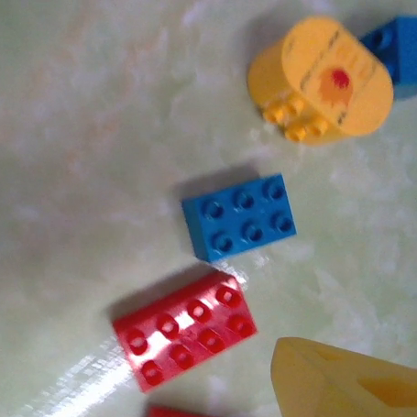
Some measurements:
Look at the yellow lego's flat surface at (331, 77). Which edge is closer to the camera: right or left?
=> left
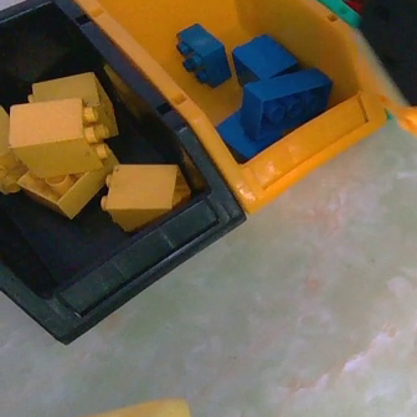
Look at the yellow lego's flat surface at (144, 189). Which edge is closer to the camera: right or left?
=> right
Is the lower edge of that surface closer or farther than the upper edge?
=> closer
